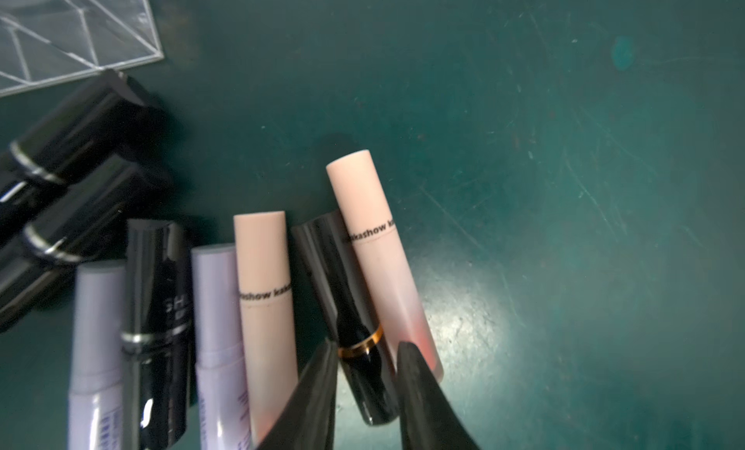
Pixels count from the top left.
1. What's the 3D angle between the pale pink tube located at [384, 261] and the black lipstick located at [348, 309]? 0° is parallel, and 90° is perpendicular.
1 deg
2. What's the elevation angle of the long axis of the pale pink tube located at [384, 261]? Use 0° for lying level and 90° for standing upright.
6 deg
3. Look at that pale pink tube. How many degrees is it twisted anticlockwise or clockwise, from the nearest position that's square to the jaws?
24 deg anticlockwise
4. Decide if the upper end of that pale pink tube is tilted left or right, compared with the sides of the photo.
left
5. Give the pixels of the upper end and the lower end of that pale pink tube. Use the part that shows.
[345, 155] and [429, 385]
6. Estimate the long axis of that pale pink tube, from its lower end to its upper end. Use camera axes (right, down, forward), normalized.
(-0.36, -0.93, -0.02)
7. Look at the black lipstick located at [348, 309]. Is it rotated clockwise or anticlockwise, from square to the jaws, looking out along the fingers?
anticlockwise
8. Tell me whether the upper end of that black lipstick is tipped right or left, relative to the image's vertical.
left
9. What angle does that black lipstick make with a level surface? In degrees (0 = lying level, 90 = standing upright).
7 deg
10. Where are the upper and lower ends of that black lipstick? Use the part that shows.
[315, 217] and [388, 422]
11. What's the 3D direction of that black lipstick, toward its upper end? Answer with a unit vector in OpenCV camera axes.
(-0.36, -0.93, 0.00)
